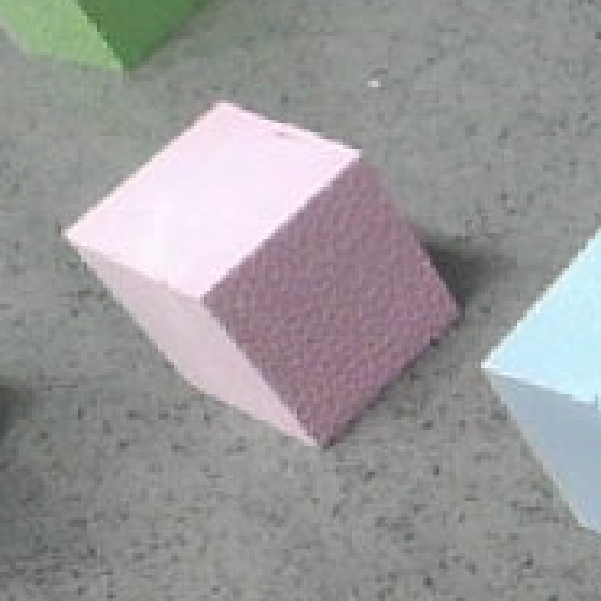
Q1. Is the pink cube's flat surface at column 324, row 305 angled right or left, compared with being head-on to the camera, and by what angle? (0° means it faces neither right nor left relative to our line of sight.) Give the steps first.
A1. Normal (right, down, forward): [0.58, 0.26, -0.77]
Result: 38 degrees right

